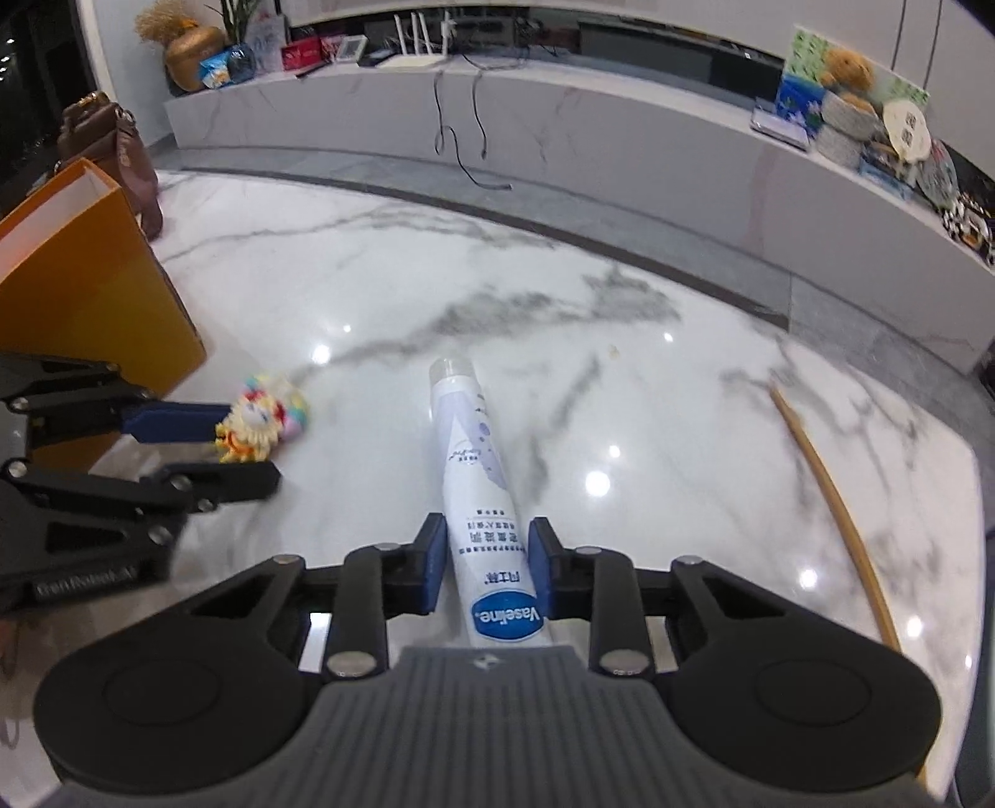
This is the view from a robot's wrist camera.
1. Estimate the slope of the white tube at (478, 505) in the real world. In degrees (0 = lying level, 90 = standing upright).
7 degrees
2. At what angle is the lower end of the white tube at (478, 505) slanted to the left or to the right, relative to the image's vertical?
11 degrees to the right
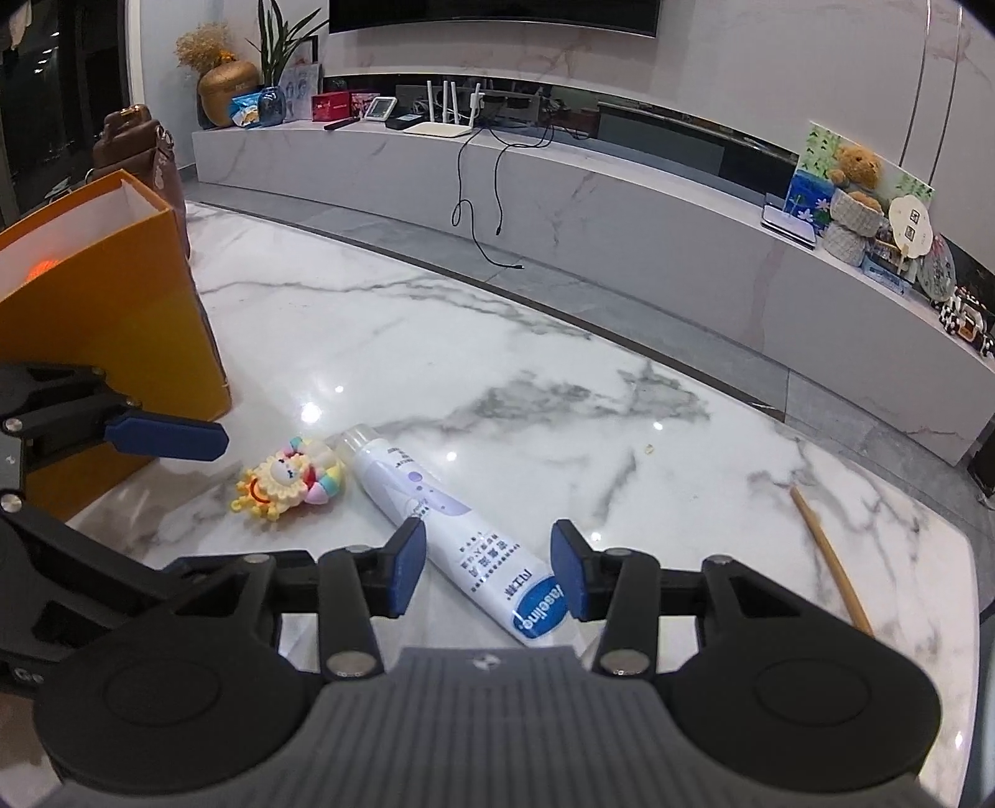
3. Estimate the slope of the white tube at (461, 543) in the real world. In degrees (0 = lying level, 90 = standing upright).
7 degrees
